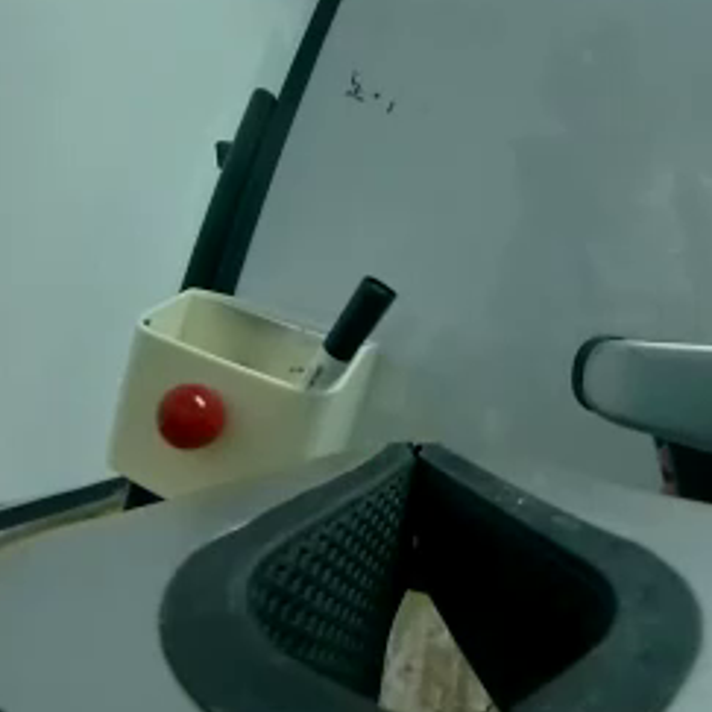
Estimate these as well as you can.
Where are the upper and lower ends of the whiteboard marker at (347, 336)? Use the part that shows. (381, 282) and (312, 392)
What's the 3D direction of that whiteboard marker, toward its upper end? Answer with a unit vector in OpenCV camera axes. x=0.51, y=-0.78, z=-0.37
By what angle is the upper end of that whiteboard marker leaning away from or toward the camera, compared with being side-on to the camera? 21° toward the camera
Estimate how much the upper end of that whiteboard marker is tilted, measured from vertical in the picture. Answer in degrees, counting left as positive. -32
